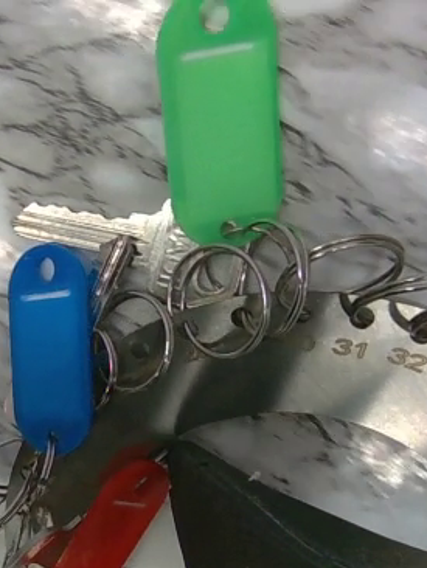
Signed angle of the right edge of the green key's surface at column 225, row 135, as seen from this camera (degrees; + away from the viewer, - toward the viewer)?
4
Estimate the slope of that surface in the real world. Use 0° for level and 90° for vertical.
7 degrees
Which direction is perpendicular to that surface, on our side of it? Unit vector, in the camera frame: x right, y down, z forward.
[0.05, 0.19, -0.98]
